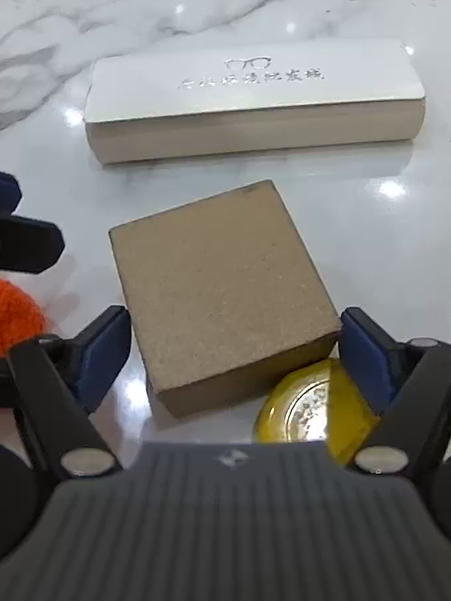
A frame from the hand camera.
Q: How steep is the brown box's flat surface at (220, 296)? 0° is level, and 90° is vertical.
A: 3 degrees.
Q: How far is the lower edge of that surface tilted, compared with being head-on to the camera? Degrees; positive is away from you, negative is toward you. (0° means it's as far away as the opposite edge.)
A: -25
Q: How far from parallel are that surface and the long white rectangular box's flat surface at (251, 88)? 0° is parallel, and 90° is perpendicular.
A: 2 degrees.
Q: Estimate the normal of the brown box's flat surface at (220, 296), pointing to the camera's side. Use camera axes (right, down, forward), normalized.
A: (-0.10, -0.41, -0.91)
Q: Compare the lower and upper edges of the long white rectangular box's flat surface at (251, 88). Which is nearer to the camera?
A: The lower edge.
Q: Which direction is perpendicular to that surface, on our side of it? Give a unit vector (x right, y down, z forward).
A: (-0.07, -0.39, -0.92)
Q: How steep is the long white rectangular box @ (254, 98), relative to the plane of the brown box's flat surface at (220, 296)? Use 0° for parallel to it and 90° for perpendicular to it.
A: 1 degree.
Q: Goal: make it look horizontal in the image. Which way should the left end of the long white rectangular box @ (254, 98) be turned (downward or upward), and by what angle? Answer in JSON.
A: {"turn": "up", "degrees": 5}
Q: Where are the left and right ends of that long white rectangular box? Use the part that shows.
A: (84, 117) and (424, 87)
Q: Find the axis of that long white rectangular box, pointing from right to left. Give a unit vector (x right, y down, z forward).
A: (-0.99, 0.09, 0.04)
